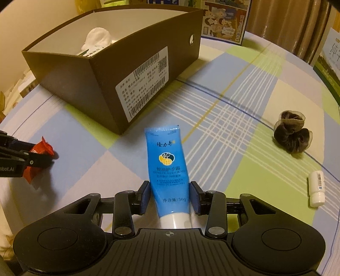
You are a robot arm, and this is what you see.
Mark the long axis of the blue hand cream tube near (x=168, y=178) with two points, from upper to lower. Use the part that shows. (x=161, y=125) and (x=176, y=230)
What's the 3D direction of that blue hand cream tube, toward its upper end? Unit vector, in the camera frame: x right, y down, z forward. (-0.14, -0.95, 0.29)
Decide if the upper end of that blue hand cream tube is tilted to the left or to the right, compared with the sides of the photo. to the left
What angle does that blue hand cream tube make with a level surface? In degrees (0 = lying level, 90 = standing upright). 16 degrees
